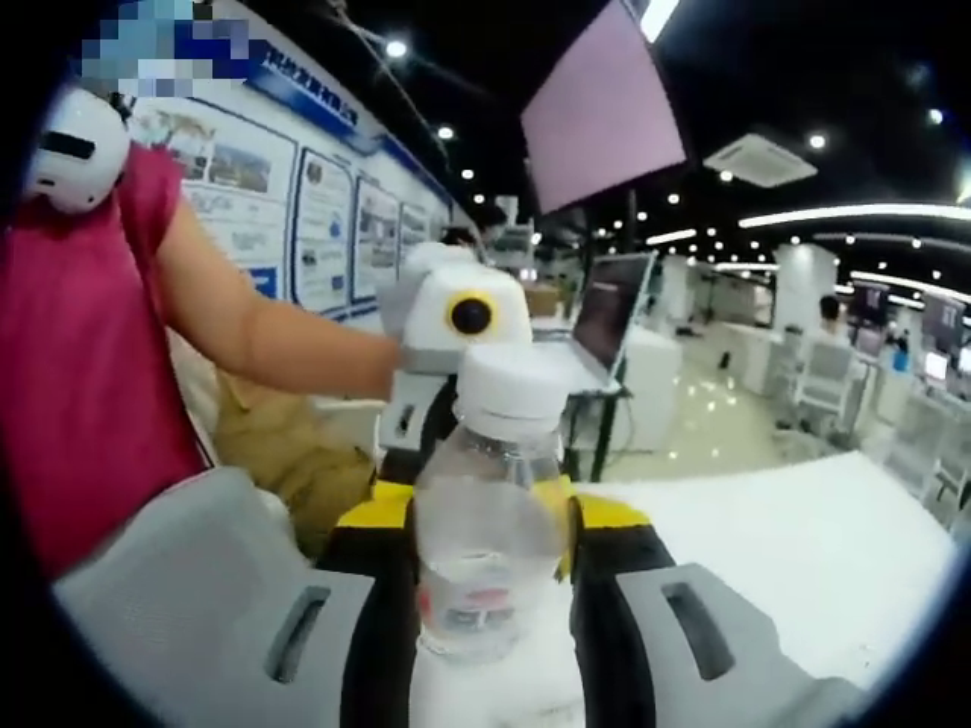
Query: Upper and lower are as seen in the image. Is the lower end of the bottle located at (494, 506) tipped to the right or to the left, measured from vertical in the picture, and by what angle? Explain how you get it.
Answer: Ends: lower (473, 664); upper (512, 343)
Result: 7 degrees left
